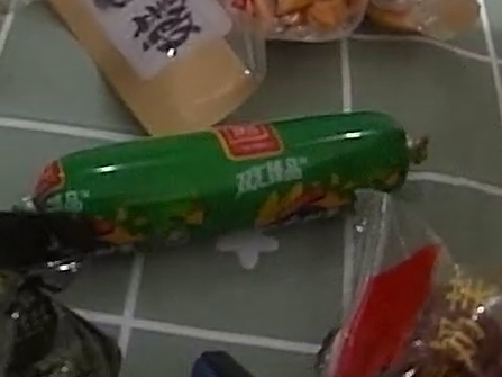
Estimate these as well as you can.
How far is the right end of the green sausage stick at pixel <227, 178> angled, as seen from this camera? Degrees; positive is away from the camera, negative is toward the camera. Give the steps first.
Ends: right <425, 145>; left <28, 210>
Axis, left to right (right, down, forward): (0.94, -0.15, 0.30)
Result: 17
